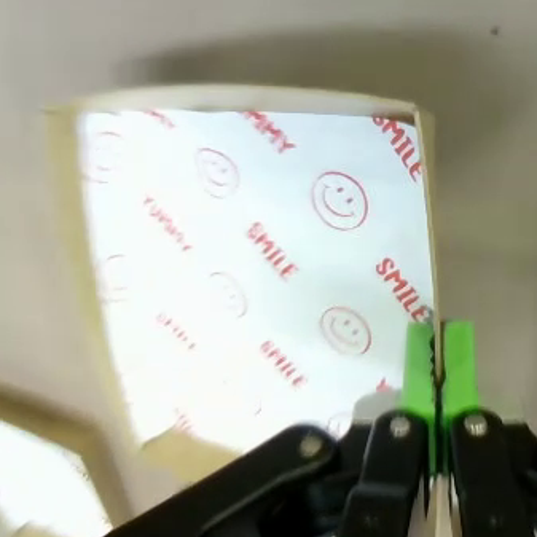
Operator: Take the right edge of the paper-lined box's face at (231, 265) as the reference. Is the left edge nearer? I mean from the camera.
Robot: No.
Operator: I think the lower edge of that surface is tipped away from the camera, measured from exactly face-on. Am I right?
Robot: Yes.
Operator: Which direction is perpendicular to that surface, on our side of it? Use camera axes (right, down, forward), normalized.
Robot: x=-0.47, y=0.43, z=-0.77
